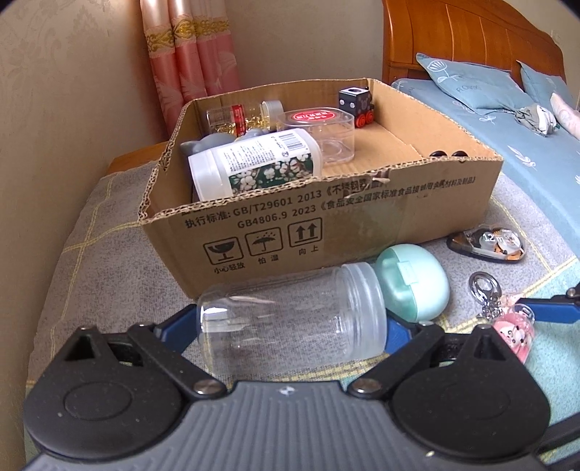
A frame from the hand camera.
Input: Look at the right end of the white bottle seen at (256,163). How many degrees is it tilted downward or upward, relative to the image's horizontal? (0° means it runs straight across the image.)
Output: 16 deg up.
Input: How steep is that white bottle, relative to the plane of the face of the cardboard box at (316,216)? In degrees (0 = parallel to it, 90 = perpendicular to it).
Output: 10 deg.
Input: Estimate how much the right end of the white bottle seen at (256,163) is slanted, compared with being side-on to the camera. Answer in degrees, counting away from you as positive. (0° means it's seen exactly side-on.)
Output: 13
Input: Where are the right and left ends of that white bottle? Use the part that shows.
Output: (320,148) and (193,183)
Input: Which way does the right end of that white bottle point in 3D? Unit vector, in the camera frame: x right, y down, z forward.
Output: x=0.91, y=-0.32, z=0.25
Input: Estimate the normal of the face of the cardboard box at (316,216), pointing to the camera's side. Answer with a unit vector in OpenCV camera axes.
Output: x=0.23, y=0.67, z=-0.70
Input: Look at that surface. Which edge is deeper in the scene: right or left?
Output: Right.
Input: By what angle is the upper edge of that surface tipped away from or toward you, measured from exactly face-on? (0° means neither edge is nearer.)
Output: 41 deg toward.
